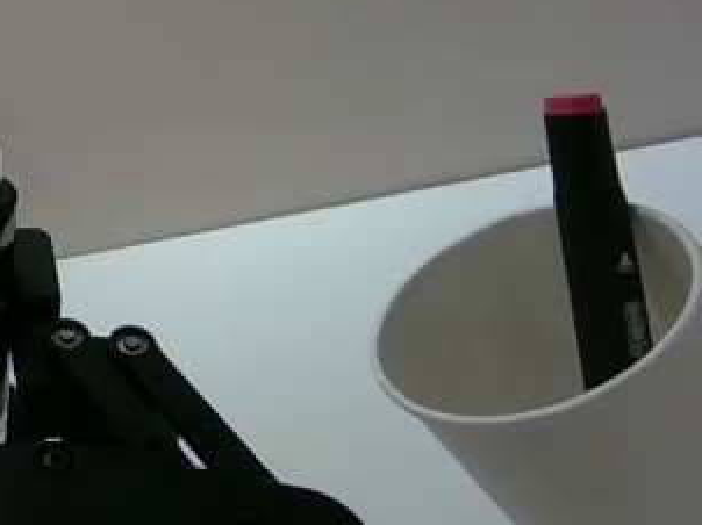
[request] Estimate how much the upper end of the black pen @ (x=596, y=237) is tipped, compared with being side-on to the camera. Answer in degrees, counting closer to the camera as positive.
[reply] 11
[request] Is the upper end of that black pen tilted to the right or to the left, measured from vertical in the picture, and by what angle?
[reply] Left by 10°
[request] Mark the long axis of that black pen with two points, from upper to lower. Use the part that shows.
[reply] (x=571, y=95) and (x=624, y=392)
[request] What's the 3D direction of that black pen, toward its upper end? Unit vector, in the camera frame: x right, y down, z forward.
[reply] x=-0.08, y=-0.98, z=-0.20
